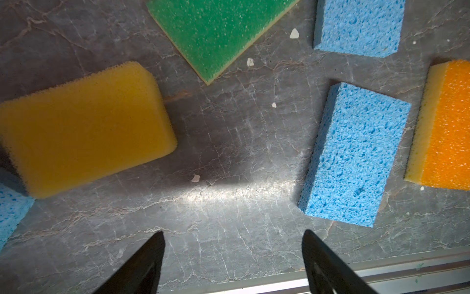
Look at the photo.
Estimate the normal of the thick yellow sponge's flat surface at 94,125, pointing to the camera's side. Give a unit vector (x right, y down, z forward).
x=0.11, y=0.12, z=-0.99
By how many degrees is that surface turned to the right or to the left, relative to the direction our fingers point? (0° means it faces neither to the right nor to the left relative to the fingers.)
to the right by 6°
